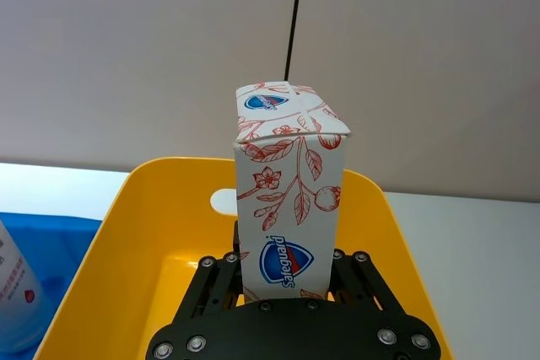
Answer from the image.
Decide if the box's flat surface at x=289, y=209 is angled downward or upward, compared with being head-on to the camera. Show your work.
Normal (right, down, forward): x=0.06, y=0.51, z=-0.86
Result: Down
